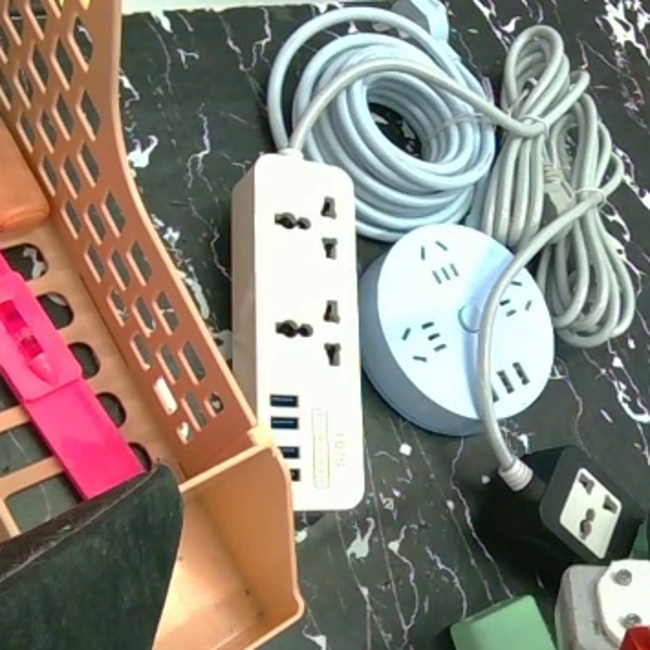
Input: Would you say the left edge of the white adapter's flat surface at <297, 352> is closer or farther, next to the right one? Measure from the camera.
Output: Closer.
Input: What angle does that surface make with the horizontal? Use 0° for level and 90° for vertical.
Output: 7 degrees.
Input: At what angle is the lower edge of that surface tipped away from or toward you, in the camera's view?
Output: 14 degrees toward me.
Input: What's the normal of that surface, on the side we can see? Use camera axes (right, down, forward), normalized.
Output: x=0.40, y=-0.25, z=-0.88
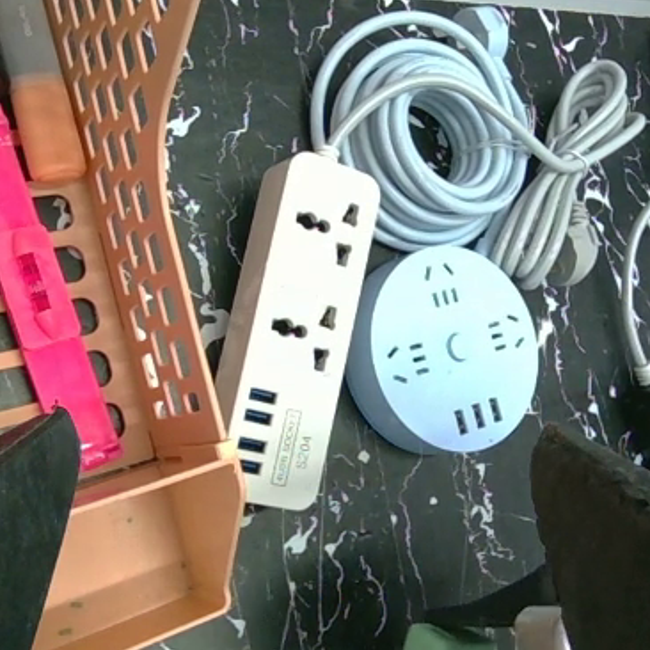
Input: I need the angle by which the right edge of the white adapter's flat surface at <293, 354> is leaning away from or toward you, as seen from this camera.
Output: 24 degrees away from me.
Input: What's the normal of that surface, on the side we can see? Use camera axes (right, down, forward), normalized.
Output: x=0.44, y=-0.05, z=-0.90
